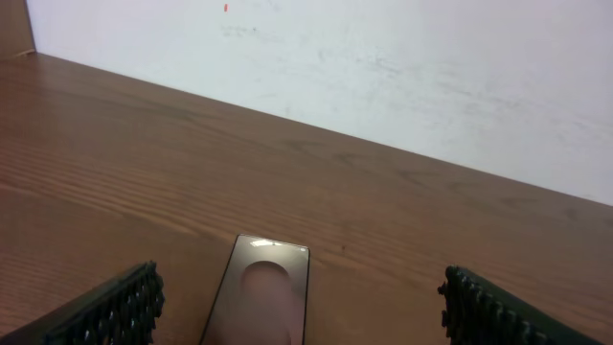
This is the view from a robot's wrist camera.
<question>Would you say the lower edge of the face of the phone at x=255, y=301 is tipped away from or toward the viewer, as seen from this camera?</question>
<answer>toward</answer>
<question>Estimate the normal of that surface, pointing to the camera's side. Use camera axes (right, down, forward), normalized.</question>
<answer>x=0.22, y=-0.83, z=-0.52</answer>
